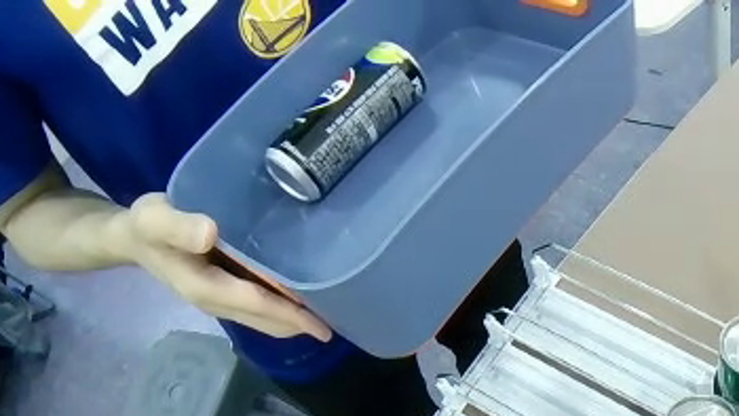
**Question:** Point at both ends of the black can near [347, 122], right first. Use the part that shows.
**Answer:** [414, 60] and [282, 188]

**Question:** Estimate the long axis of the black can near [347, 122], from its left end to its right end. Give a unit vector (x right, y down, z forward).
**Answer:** [0.65, -0.71, 0.29]

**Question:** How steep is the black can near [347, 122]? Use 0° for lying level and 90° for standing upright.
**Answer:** 1°

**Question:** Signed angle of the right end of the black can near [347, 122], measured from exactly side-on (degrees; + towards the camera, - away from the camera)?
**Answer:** -20

